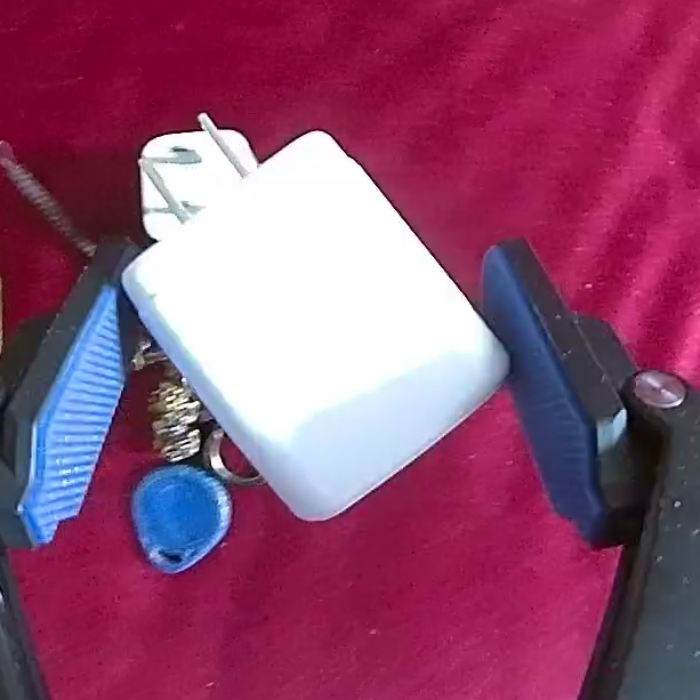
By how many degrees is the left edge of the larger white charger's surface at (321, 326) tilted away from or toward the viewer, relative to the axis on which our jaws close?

2° toward the viewer

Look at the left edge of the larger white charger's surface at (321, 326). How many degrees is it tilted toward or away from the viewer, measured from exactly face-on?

2° toward the viewer

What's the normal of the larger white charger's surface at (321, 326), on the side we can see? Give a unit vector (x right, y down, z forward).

(0.08, 0.02, -1.00)

